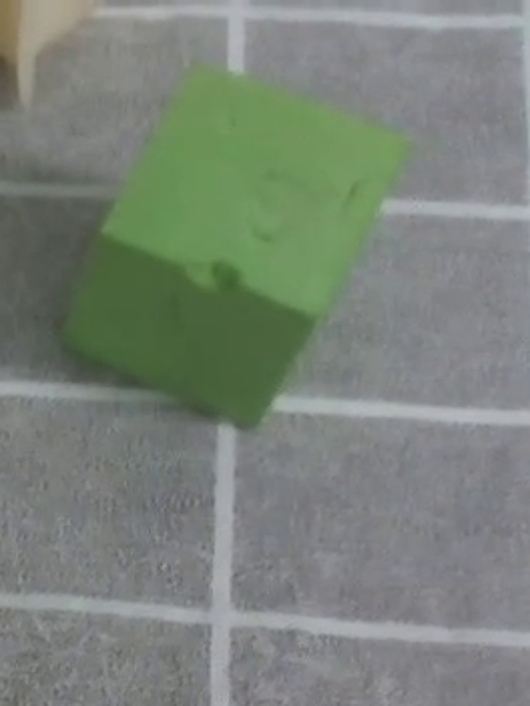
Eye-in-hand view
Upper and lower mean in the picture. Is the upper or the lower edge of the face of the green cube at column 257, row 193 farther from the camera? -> upper
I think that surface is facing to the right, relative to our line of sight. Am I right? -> yes
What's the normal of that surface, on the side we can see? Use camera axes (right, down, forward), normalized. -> x=0.22, y=-0.52, z=-0.82
